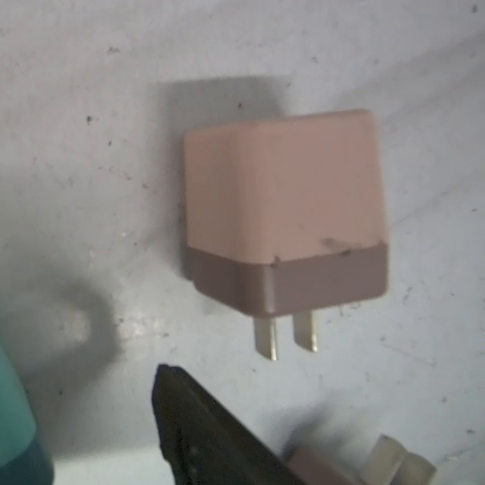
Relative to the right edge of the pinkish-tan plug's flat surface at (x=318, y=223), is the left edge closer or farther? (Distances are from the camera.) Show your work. Normal (right, down, forward): (0.63, 0.15, -0.76)
Result: closer
